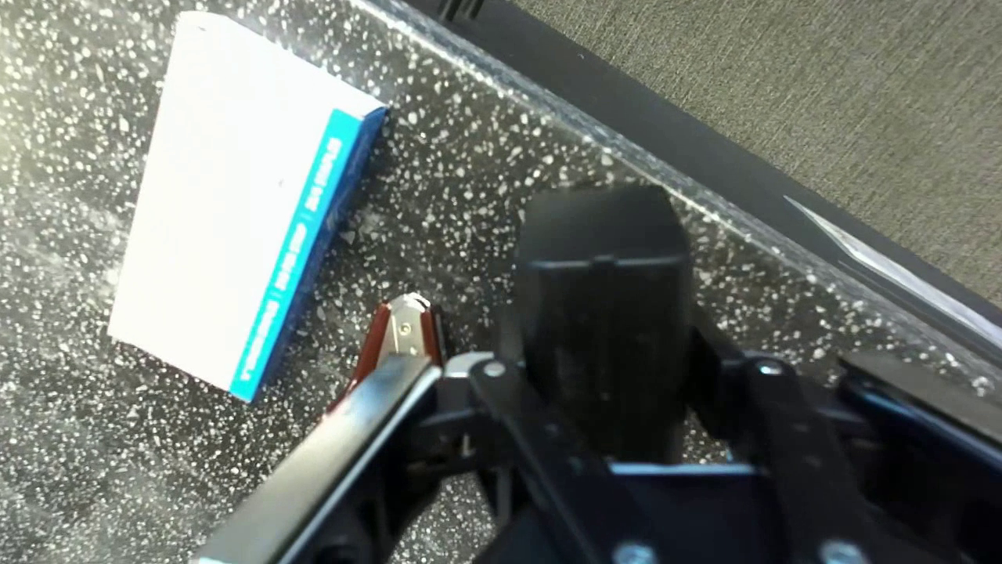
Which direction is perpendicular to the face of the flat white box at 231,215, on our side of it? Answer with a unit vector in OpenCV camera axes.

(-0.14, 0.40, -0.91)

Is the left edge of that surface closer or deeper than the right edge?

Deeper.

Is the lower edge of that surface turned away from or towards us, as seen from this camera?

Away from us.

